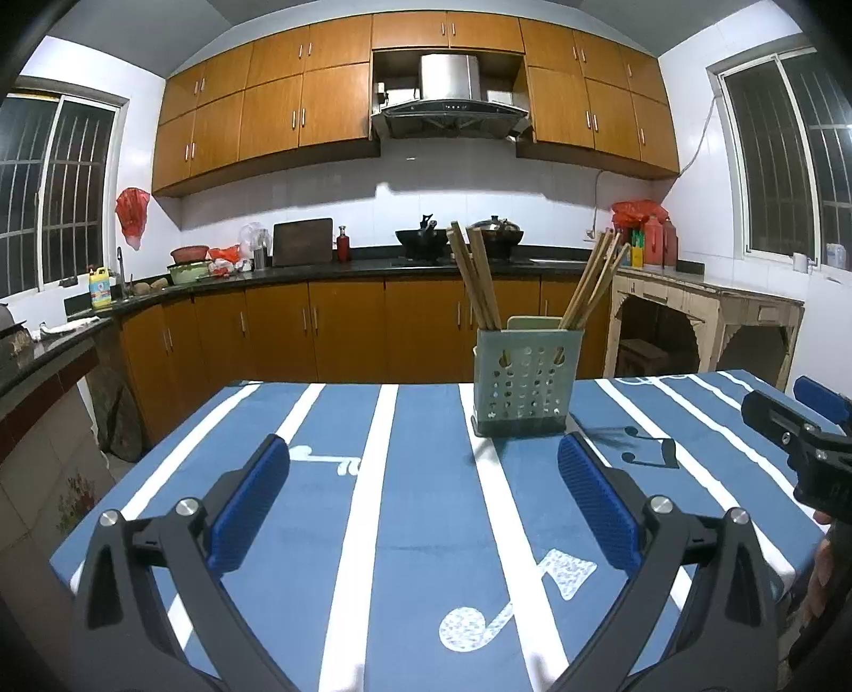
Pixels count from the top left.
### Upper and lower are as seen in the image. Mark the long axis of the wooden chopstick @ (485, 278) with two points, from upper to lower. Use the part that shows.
(472, 227) and (497, 329)

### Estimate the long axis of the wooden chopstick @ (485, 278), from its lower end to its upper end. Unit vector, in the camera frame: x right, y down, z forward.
(-0.30, -0.75, -0.58)

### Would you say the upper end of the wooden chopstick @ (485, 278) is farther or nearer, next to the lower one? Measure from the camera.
nearer

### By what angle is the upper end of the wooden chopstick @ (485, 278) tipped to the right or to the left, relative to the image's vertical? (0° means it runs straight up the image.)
14° to the left

